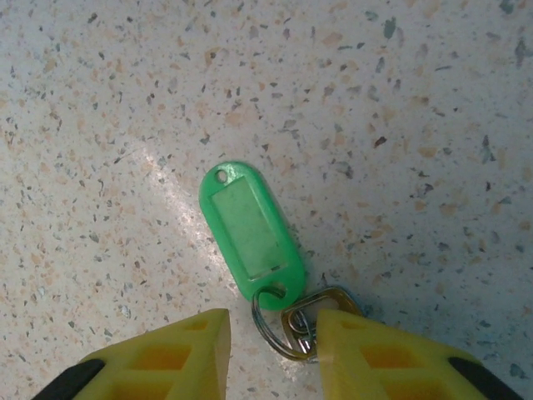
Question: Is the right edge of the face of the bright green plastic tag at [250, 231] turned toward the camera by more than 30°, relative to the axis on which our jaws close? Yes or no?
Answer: No.

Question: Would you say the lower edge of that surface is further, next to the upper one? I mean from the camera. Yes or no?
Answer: Yes.

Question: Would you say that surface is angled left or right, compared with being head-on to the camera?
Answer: Left.

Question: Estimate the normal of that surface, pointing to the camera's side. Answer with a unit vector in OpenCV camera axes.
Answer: [-0.31, 0.09, -0.95]

